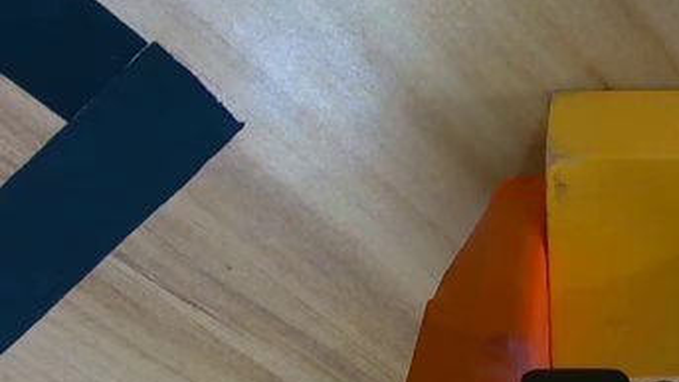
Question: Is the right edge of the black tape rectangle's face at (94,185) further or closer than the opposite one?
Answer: closer

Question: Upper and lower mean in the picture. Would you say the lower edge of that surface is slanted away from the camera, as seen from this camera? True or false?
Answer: true

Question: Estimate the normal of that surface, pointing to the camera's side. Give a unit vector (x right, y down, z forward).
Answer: (-0.12, 0.38, -0.92)

